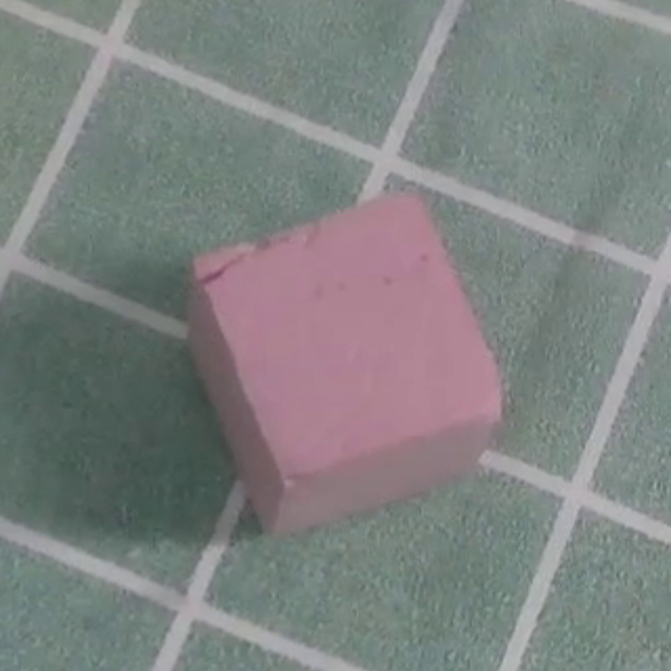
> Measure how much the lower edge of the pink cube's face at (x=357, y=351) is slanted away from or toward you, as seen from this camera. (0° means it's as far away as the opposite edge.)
19 degrees toward me.
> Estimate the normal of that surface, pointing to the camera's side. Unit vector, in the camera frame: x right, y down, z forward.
(0.09, -0.33, -0.94)
